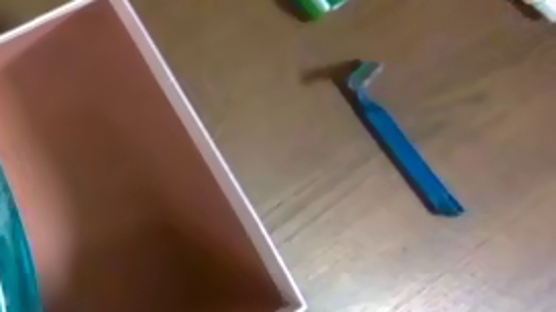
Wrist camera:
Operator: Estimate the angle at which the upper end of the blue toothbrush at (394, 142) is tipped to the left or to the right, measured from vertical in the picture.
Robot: to the left by 38°
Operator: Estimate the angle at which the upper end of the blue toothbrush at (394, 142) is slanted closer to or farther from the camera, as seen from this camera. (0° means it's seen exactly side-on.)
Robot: closer to the camera by 14°
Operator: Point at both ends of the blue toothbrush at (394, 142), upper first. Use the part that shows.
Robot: (341, 72) and (452, 217)
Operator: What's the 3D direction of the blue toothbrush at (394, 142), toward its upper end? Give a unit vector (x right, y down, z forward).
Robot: [-0.53, -0.82, -0.19]
